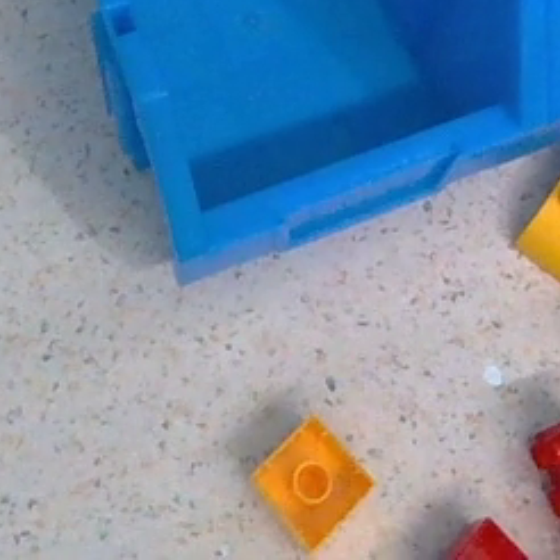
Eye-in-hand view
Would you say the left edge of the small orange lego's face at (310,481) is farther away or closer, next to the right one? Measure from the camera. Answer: Closer
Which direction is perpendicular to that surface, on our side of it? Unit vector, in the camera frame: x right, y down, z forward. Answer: [0.12, -0.24, -0.96]
